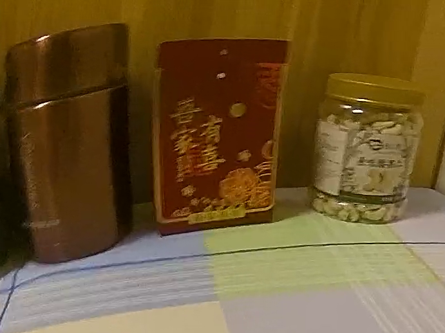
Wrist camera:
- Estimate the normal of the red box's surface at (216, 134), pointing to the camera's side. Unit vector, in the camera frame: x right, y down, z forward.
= [0.18, 0.26, -0.95]
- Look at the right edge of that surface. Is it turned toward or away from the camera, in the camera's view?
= away
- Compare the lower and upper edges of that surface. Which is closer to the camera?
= upper
